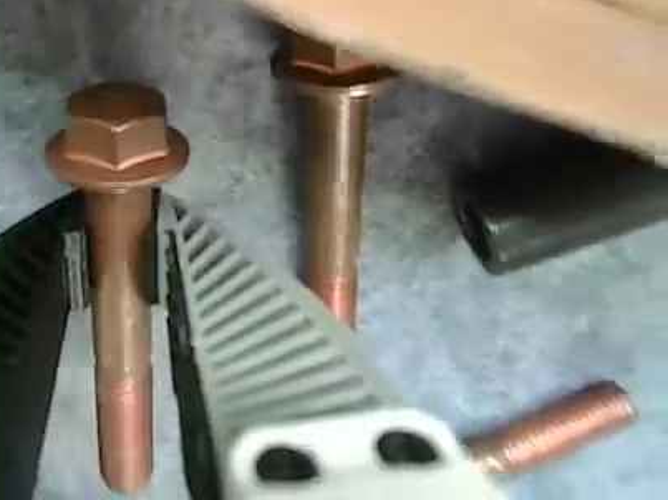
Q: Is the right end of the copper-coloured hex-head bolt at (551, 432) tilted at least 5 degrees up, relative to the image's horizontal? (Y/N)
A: Y
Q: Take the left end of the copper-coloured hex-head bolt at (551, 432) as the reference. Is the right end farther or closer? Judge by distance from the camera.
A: Farther
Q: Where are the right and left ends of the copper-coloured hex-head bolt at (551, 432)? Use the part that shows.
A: (628, 396) and (476, 466)
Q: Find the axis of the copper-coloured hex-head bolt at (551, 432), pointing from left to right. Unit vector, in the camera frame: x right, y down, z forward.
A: (0.89, -0.44, 0.09)
